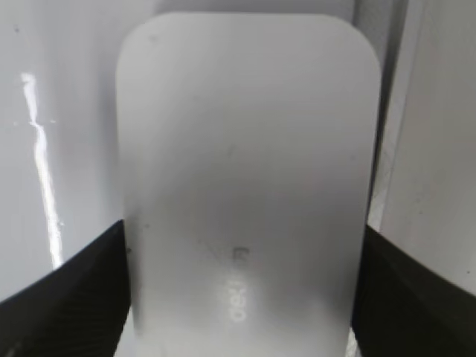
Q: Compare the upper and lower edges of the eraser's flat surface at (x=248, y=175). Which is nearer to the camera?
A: Upper
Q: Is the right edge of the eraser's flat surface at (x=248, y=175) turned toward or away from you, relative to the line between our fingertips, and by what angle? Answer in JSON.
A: {"direction": "toward", "degrees": 5}
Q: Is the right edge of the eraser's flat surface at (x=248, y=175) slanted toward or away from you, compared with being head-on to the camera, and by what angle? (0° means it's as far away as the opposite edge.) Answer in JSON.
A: {"direction": "toward", "degrees": 2}
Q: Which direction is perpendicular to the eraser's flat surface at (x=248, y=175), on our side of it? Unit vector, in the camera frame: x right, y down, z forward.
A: [-0.06, 0.30, -0.95]
